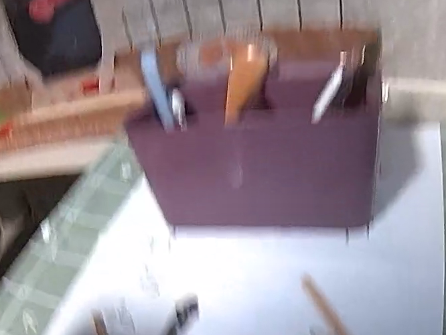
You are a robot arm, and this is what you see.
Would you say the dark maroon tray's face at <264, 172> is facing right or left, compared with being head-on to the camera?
left
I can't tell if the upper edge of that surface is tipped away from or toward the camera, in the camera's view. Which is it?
toward
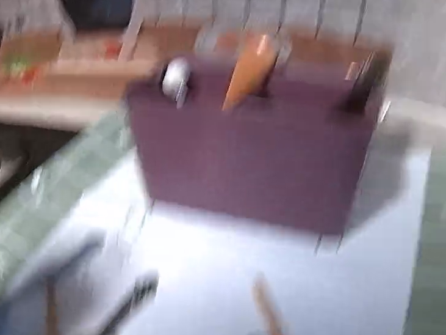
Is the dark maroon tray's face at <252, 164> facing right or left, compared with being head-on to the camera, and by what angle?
left by 23°
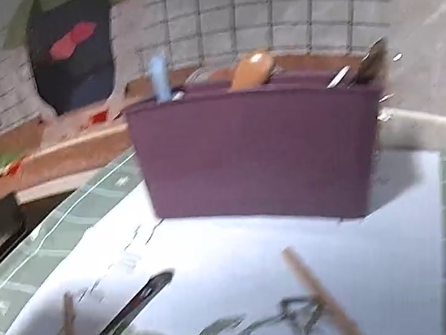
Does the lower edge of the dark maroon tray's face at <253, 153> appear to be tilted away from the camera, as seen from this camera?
yes
